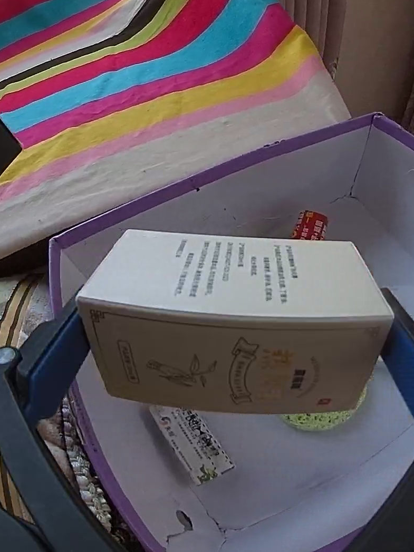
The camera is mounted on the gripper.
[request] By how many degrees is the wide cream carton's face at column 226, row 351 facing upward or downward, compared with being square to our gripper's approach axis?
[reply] 3° down
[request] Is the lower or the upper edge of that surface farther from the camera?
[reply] lower
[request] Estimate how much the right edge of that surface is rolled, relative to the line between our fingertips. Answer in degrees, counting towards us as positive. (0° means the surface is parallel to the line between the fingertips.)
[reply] 3
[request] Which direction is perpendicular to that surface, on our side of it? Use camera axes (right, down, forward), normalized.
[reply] x=-0.13, y=0.54, z=-0.83
